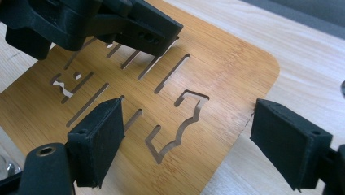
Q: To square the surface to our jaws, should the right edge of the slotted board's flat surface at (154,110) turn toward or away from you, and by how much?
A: Turn it away from me by 7 degrees
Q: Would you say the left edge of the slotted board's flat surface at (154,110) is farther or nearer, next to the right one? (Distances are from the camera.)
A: Farther
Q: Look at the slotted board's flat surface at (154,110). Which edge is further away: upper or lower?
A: Upper
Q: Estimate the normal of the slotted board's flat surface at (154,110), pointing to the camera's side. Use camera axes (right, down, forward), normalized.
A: [-0.12, -0.37, -0.92]
